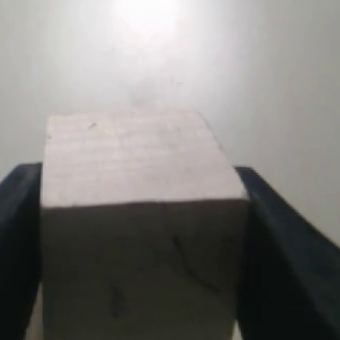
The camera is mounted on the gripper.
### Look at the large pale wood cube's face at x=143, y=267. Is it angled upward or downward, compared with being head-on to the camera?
downward

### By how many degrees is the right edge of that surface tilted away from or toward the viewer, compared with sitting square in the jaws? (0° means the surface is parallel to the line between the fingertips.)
away from the viewer by 6°

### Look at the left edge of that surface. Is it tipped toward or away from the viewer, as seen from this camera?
toward the viewer

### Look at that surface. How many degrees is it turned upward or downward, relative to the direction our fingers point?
upward by 2°

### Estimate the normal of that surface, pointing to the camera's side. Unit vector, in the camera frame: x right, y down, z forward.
[0.17, 0.49, -0.85]

